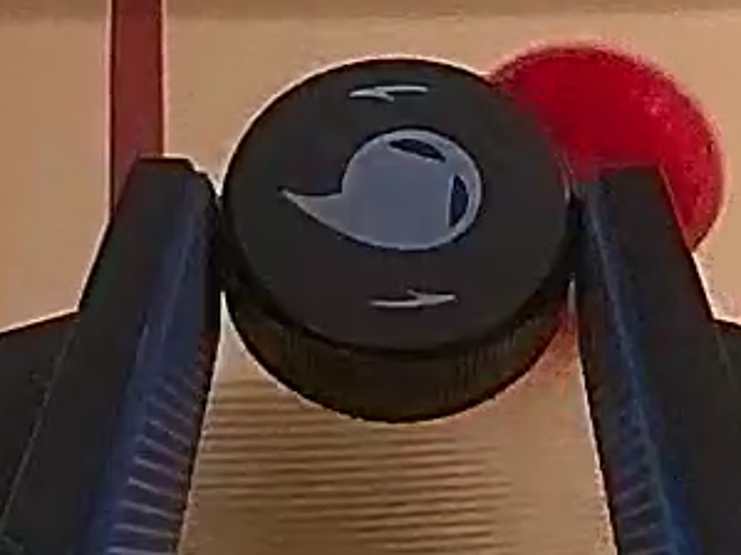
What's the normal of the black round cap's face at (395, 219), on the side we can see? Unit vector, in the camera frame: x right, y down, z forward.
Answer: (0.00, -0.45, -0.89)
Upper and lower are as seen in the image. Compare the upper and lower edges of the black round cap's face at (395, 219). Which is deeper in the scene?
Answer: The upper edge.
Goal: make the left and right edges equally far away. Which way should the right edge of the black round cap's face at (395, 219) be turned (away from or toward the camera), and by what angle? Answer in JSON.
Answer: {"turn": "toward", "degrees": 1}
